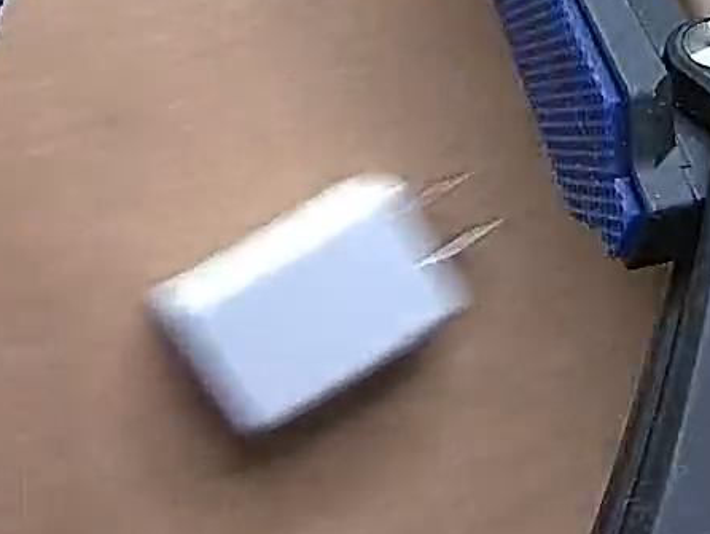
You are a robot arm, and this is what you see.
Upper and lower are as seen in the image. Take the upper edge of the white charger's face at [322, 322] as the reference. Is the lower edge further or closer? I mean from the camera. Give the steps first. Normal (right, down, forward): x=0.30, y=0.15, z=-0.94
Result: further
